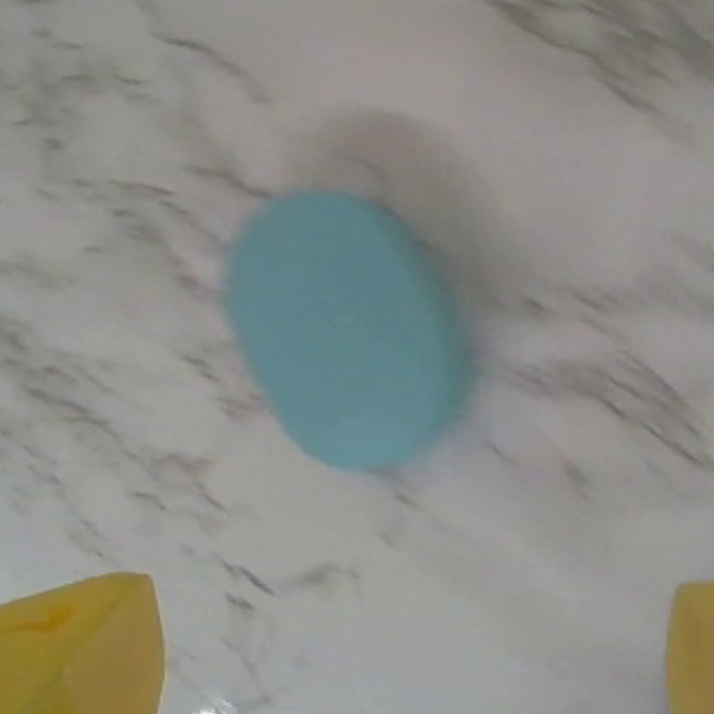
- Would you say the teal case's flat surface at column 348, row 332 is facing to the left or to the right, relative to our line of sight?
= left
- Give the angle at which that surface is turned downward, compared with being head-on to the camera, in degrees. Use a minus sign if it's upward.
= 2
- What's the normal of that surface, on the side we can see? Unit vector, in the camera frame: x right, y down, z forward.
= x=-0.40, y=0.06, z=-0.91
